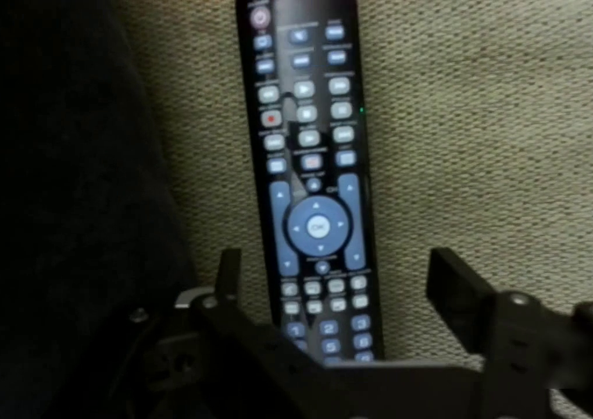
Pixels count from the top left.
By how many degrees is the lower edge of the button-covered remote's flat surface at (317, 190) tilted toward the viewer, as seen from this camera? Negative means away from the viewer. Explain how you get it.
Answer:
Normal (right, down, forward): (0.07, 0.10, -0.99)
Result: -3
